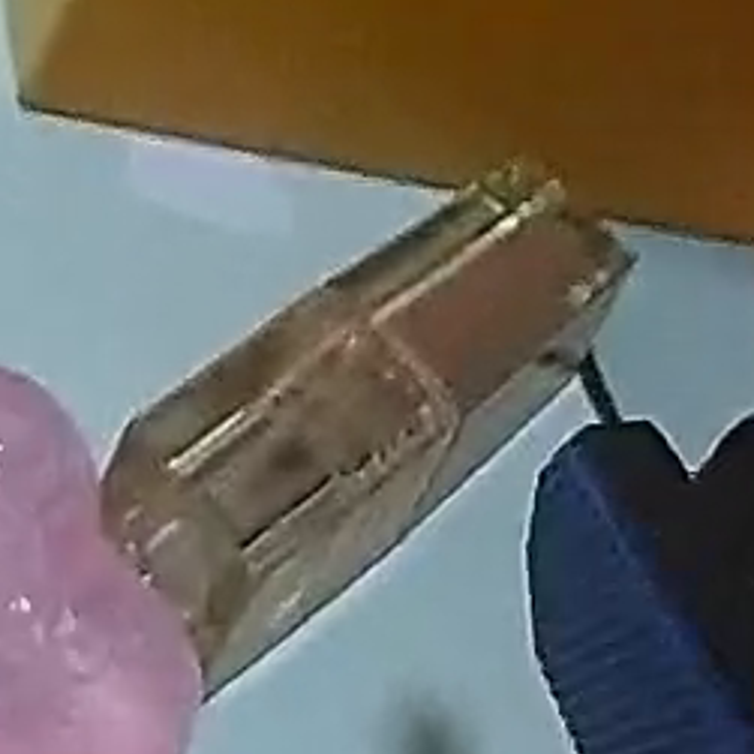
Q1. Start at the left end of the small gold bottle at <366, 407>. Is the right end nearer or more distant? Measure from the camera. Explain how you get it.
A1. Ends: right <590, 210>; left <135, 598>
Axis, left to right (right, down, forward): (0.54, -0.46, 0.70)
Result: more distant

